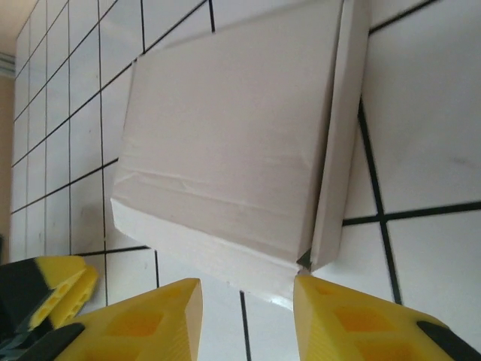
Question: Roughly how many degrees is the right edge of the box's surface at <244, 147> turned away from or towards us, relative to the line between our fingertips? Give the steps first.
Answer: Normal (right, down, forward): x=-0.63, y=-0.13, z=-0.77
Line between the fingertips: x=1.00, y=-0.02, z=-0.01
Result: 38° towards

